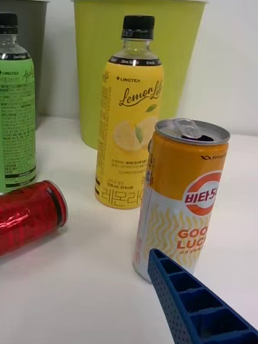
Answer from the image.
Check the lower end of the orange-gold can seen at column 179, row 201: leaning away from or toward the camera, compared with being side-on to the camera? away
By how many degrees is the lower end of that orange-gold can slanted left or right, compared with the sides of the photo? left by 7 degrees
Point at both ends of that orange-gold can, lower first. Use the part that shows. column 168, row 285 and column 189, row 119
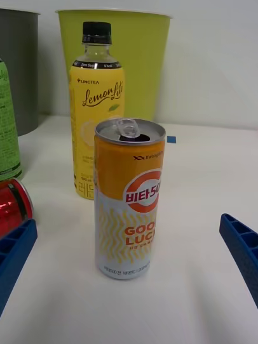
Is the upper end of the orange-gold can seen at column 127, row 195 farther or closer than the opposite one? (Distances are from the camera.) closer
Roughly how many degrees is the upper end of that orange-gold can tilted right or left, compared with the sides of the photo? right by 4 degrees
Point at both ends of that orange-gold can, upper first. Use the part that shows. column 133, row 118 and column 121, row 279
